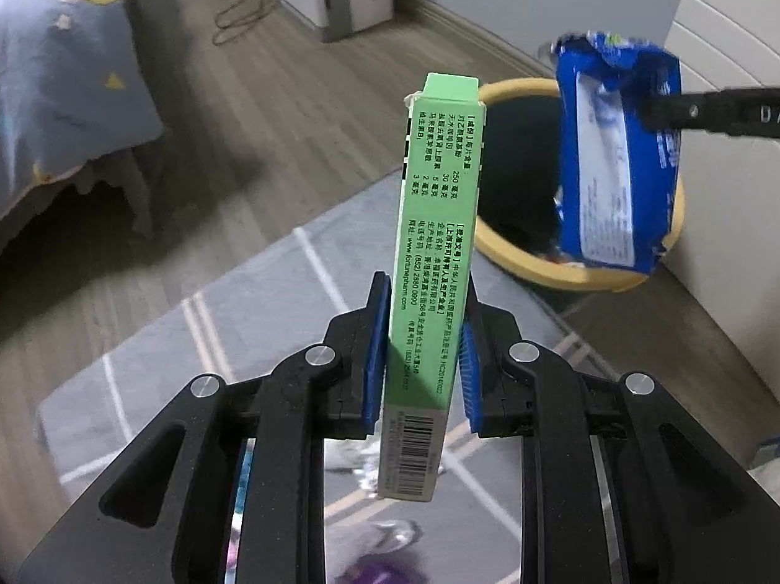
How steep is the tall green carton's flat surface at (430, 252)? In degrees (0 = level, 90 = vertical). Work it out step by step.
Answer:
Normal (right, down, forward): (-0.13, 0.29, -0.95)
Up: (-0.07, -0.37, -0.92)
Result: 39°
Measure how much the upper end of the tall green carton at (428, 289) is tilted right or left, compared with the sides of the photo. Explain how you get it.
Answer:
Ends: upper (447, 74); lower (407, 500)
Result: Right by 5°
